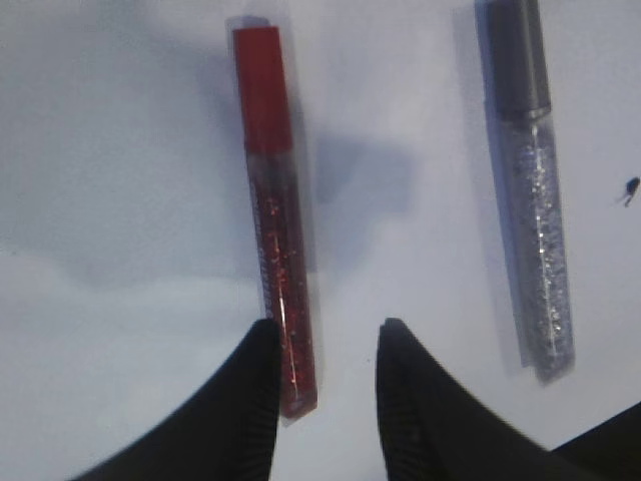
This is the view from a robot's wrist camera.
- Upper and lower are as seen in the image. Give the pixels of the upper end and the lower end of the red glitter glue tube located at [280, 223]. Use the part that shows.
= [254, 27] and [304, 416]
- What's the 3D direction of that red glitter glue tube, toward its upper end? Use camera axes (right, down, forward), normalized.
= x=-0.09, y=-0.92, z=-0.38
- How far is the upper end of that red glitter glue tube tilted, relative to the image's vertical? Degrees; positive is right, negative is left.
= -7
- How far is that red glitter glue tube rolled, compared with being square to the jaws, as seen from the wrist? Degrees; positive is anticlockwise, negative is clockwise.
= 6
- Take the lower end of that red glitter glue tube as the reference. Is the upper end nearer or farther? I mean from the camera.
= nearer
